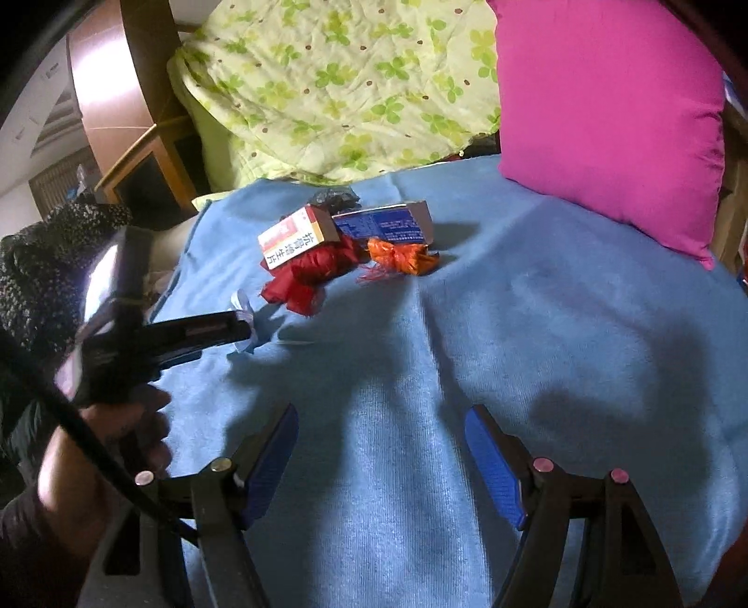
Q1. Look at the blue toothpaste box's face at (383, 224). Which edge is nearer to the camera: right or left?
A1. The right edge.

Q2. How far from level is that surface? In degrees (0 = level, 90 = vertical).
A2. 90 deg.

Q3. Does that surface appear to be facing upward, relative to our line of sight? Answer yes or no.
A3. No.

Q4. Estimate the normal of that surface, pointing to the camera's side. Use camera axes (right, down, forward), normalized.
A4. x=-0.43, y=0.67, z=-0.60

